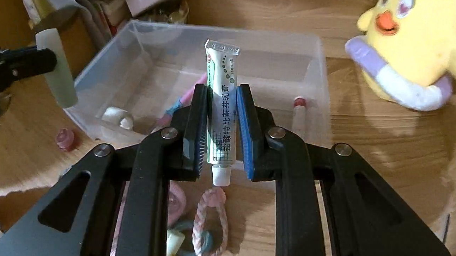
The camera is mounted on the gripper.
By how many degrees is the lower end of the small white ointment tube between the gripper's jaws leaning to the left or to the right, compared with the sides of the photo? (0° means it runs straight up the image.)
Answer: 0°
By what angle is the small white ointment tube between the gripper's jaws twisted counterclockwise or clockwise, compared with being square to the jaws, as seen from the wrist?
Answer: 0°
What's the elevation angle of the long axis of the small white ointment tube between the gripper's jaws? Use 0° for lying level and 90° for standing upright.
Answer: 27°
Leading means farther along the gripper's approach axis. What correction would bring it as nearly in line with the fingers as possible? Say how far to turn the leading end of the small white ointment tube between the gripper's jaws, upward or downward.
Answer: turn it down by 48°
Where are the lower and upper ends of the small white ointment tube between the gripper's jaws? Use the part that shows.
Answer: [223, 186] and [222, 39]
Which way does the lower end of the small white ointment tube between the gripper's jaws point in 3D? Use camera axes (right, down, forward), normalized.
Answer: (0.01, 1.00, -0.05)
